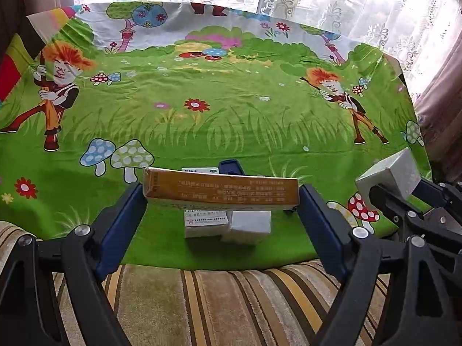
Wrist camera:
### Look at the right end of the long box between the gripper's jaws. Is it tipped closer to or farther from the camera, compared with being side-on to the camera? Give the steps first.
Ends: right <299, 196>; left <142, 183>
Axis, left to right (right, down, forward): [0.98, 0.09, 0.18]
Result: Farther

